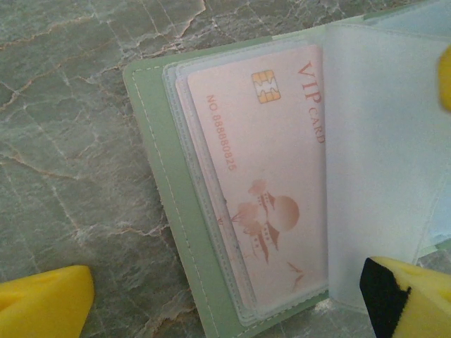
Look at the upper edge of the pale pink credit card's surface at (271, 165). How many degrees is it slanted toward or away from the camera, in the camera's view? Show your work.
Normal (right, down, forward): (0.25, -0.03, -0.97)
Result: 3° away

